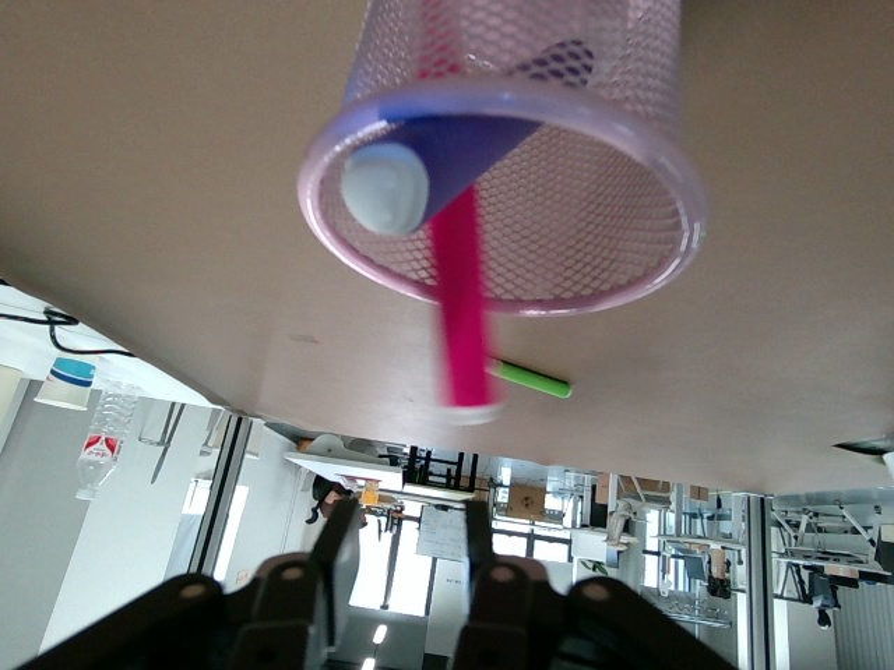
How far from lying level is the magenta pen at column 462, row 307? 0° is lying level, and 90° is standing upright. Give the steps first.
Ends: lower column 472, row 422; upper column 451, row 189
Axis, upper to lower (right, down, forward): [0.09, 0.99, 0.06]
Up: [-0.15, 0.93, -0.33]
Result: 63°

